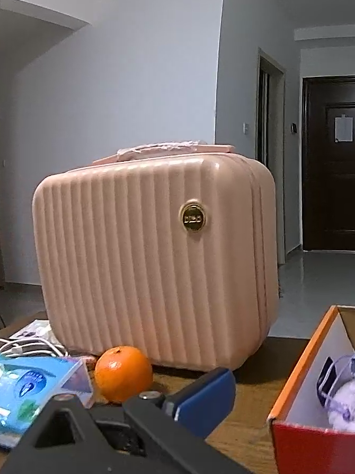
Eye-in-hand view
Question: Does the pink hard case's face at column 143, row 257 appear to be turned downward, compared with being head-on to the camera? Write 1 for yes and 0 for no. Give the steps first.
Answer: Normal (right, down, forward): (-0.49, 0.16, -0.86)
Result: 1

